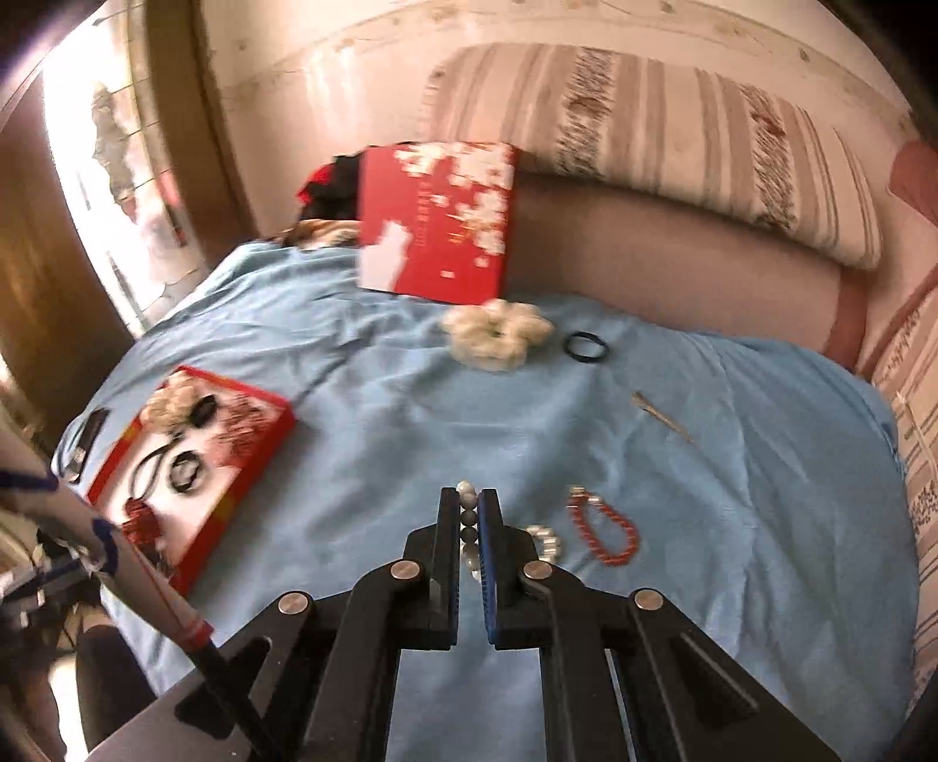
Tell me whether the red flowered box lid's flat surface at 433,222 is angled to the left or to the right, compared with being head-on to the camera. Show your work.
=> Normal (right, down, forward): (-0.40, 0.38, -0.83)
Result: To the left.
